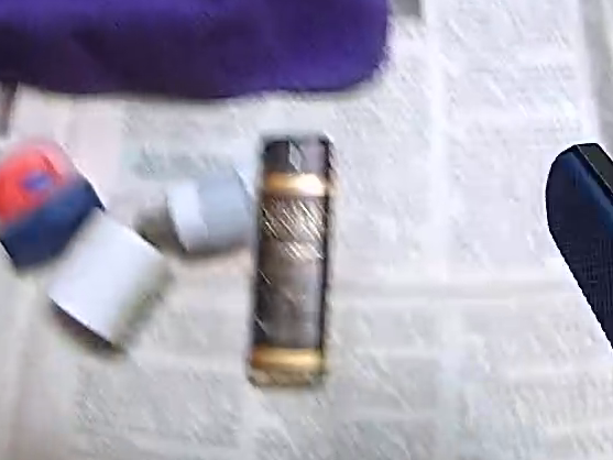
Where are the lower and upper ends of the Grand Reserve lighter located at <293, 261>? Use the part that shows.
<283, 386> and <301, 134>
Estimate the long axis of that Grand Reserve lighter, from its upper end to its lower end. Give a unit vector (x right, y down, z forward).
x=-0.05, y=0.97, z=-0.25
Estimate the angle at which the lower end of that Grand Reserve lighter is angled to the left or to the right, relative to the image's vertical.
To the left by 4 degrees.
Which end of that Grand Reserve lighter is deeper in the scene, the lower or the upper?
The upper end.
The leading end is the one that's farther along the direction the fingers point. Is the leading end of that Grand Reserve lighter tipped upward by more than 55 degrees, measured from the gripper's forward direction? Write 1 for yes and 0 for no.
0
